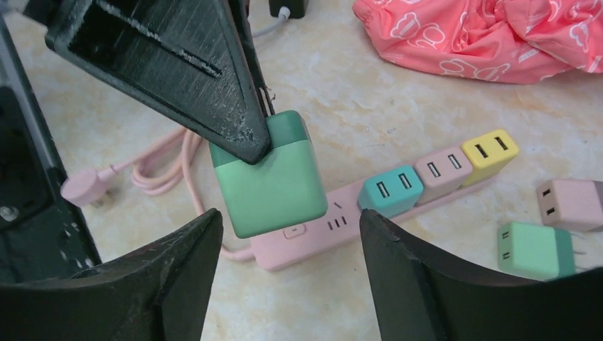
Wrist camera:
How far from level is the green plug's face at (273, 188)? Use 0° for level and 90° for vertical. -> 28 degrees
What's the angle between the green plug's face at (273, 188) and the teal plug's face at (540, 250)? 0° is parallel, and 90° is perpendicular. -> 29 degrees
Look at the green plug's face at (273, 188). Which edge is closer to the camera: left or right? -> right
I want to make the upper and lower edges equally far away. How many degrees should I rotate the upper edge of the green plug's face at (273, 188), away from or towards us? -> turn it away from us by 5 degrees
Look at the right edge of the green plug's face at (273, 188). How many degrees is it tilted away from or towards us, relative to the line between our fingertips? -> towards by 6 degrees
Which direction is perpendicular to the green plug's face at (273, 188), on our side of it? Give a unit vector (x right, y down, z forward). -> x=-0.10, y=0.04, z=-0.99
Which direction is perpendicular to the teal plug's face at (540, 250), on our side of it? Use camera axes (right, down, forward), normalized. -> x=-0.09, y=-0.45, z=-0.89
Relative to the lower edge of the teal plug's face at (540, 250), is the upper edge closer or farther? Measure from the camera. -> farther
